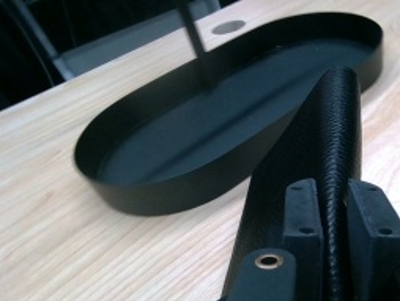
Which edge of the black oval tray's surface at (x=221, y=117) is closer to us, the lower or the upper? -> Lower
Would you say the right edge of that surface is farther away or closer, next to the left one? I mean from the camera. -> Closer
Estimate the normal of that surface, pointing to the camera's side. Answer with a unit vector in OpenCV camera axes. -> [-0.34, -0.75, -0.57]
